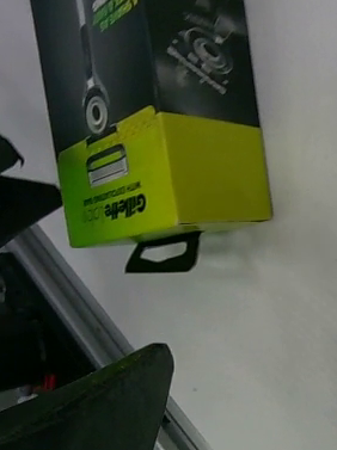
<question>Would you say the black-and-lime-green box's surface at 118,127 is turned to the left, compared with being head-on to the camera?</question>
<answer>Yes.</answer>
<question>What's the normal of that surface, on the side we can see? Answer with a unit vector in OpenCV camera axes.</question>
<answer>[-0.83, 0.05, -0.56]</answer>
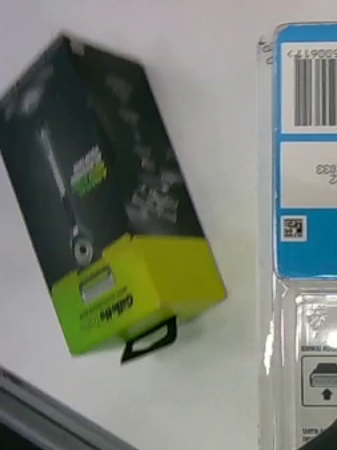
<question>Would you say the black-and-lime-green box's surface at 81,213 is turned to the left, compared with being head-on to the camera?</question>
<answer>Yes.</answer>
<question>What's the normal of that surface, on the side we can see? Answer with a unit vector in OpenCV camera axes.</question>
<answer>[-0.75, -0.01, -0.67]</answer>
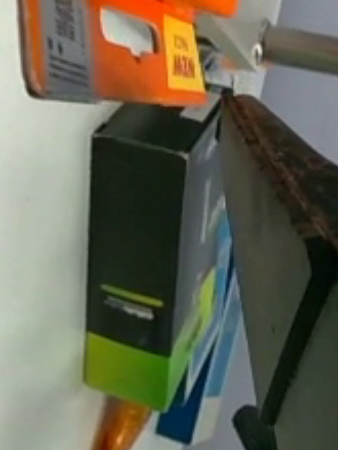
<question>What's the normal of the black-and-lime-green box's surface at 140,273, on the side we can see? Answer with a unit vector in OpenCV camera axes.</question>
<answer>[-0.31, 0.52, -0.80]</answer>
